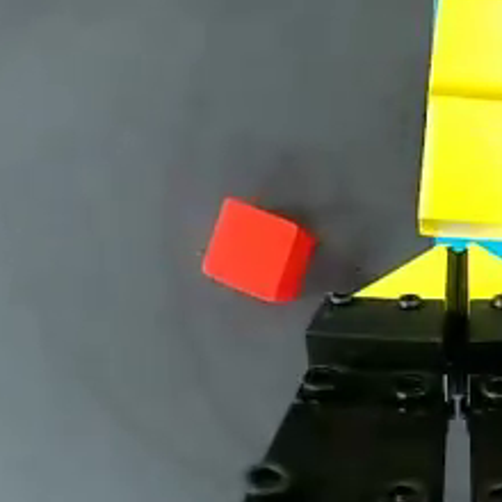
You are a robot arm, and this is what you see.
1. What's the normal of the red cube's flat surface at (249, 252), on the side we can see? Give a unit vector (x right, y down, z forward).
[-0.33, -0.09, -0.94]
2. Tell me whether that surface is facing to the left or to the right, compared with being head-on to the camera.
left
